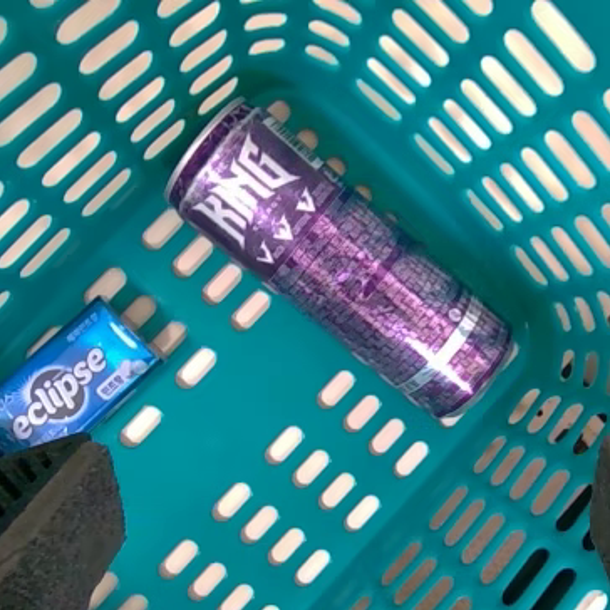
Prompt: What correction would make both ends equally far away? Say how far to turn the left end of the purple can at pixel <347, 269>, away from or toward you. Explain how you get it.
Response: Ends: left <194, 140>; right <487, 387>
Axis, right to left (right, down, forward): (-0.78, -0.62, -0.10)
Result: turn it away from me by 7 degrees

